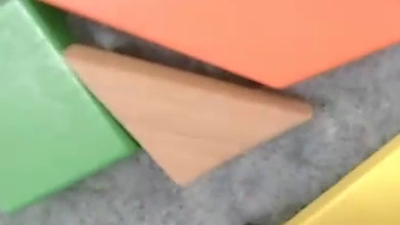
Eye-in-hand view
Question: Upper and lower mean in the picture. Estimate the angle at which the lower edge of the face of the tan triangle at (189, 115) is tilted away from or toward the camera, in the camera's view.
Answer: 28° away from the camera

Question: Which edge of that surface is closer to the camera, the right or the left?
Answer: the right edge

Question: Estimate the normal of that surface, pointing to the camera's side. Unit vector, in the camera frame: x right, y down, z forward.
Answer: [-0.18, 0.46, -0.87]

